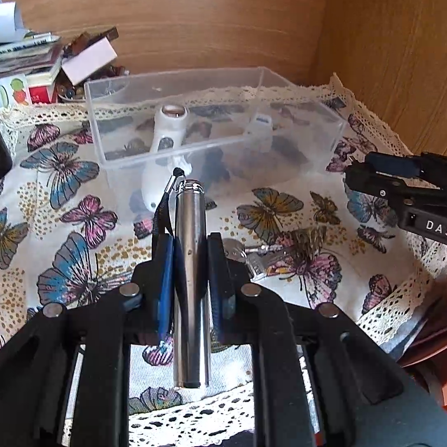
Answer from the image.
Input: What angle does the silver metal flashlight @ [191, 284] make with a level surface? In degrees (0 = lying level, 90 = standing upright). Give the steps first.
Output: Ends: lower [193, 387]; upper [189, 179]
Axis, upper to lower (right, down, forward): (0.09, 0.86, -0.49)
Up: (0.18, -0.59, -0.79)
Result: 6°.
